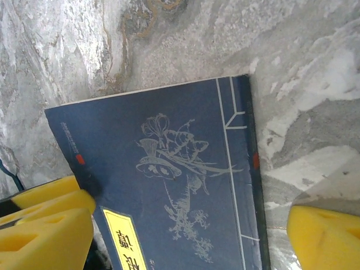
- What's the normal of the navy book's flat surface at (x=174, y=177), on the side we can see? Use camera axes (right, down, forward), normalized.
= x=-0.56, y=0.36, z=-0.75
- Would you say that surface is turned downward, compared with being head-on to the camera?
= Yep
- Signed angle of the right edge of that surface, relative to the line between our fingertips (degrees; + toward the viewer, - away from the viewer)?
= 32
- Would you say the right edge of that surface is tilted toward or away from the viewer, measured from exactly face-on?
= Toward the viewer
